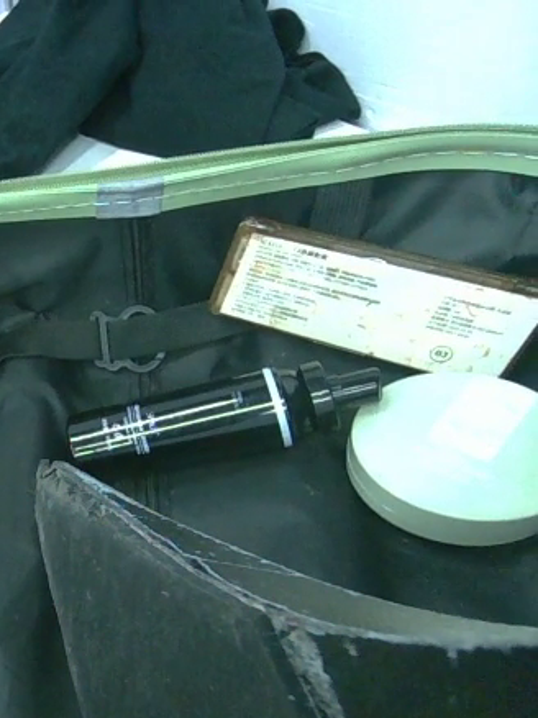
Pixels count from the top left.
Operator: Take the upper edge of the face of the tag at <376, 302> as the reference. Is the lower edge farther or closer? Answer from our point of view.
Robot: Farther
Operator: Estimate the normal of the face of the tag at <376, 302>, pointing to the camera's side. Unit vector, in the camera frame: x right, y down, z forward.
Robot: x=-0.07, y=0.36, z=-0.93
